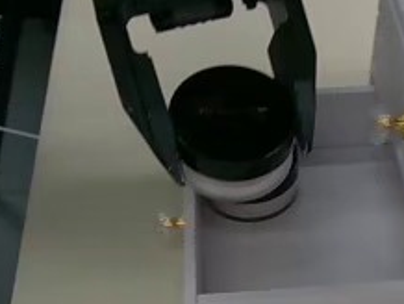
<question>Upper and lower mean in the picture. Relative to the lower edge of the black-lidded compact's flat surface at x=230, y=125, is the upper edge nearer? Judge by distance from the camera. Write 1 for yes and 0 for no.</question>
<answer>0</answer>
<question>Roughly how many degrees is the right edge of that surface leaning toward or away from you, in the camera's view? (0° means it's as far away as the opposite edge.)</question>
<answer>away by 7°</answer>
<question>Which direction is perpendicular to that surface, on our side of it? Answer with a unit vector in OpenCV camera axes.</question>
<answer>(0.07, -0.43, -0.90)</answer>
